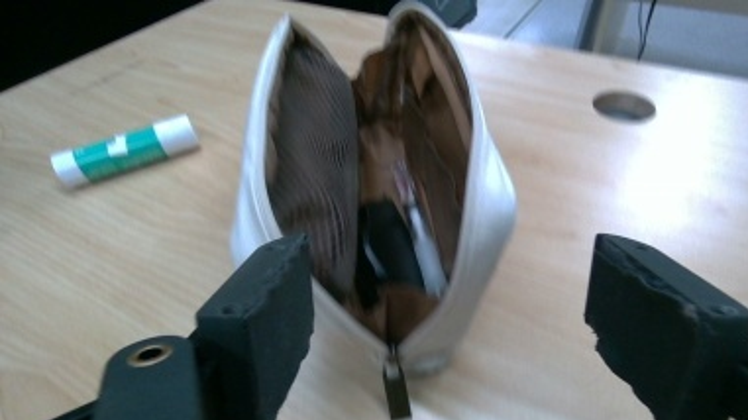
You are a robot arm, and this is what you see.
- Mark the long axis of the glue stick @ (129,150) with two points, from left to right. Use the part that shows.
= (56,174) and (194,130)
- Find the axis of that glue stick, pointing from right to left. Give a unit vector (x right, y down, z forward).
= (-0.89, 0.38, -0.24)
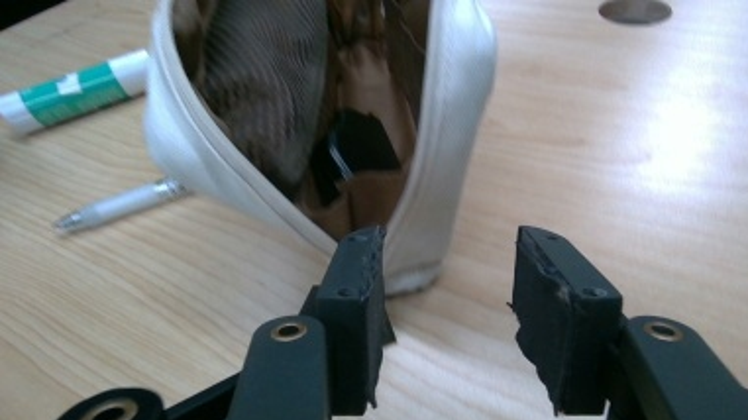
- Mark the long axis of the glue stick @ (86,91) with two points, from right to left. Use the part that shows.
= (154,64) and (6,121)
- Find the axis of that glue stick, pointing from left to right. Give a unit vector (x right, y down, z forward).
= (0.86, -0.47, 0.19)
